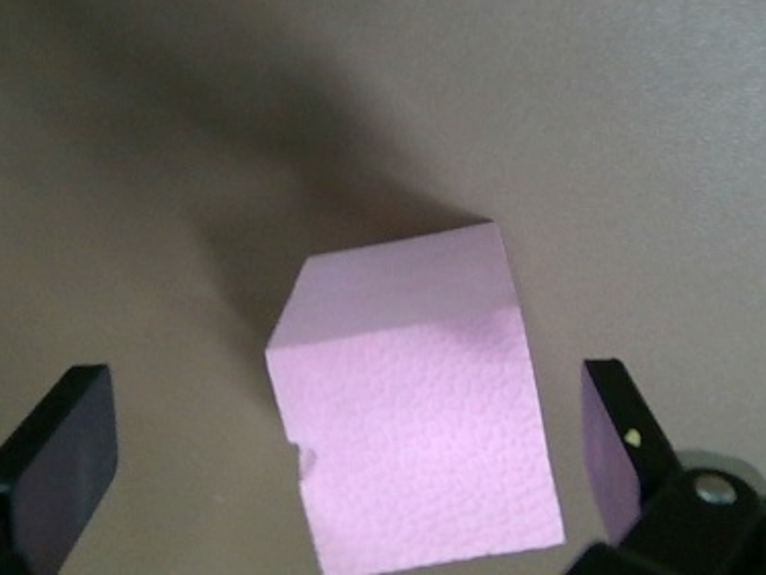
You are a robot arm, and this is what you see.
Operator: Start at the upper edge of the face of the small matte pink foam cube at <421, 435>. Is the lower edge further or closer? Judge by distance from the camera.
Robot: Further
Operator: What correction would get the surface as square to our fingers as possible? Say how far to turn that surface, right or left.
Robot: Turn it right by 3 deg
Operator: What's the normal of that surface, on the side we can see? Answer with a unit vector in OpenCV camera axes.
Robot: [-0.07, 0.35, -0.93]
